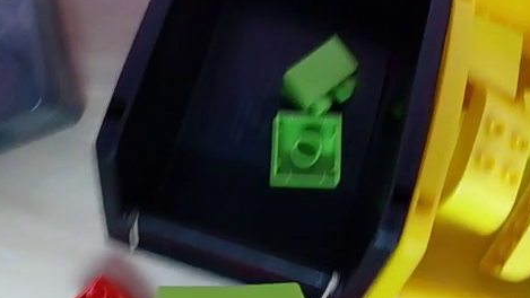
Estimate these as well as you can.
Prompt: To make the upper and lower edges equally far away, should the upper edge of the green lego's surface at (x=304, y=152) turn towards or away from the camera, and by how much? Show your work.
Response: Normal (right, down, forward): [-0.03, 0.03, -1.00]
Result: turn it away from the camera by 2 degrees

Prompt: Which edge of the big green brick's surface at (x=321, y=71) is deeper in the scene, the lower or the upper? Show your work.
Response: Normal (right, down, forward): [0.01, -0.08, -1.00]
Result: the upper edge

